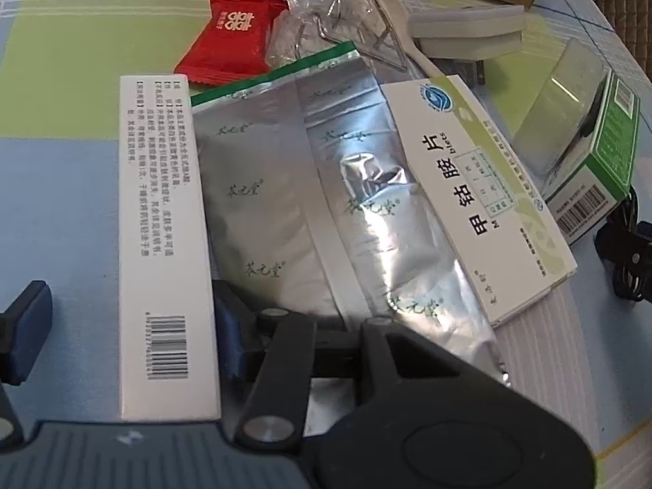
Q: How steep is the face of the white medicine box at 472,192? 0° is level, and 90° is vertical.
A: 1°
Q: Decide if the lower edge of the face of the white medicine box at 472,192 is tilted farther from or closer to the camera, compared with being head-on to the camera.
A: Closer
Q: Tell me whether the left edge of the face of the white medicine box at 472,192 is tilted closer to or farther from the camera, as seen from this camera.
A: Closer
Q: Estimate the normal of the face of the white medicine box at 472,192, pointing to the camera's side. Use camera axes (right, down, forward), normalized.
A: x=0.32, y=-0.46, z=-0.83
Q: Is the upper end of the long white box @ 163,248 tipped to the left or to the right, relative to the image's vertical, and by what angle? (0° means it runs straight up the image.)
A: 1° left
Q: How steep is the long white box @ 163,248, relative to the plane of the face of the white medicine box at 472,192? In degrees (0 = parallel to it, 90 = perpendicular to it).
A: 1°
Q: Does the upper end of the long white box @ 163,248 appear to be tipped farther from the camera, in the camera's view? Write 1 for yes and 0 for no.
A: 1
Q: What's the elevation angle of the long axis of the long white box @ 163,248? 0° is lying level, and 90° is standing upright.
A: 1°
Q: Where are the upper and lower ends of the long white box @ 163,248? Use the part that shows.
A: 158,74 and 165,422
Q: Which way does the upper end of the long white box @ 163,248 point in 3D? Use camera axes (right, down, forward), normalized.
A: x=-0.19, y=-0.88, z=0.42
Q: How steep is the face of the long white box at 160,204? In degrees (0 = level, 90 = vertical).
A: 2°
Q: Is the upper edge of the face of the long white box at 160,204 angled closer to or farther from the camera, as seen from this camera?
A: Farther
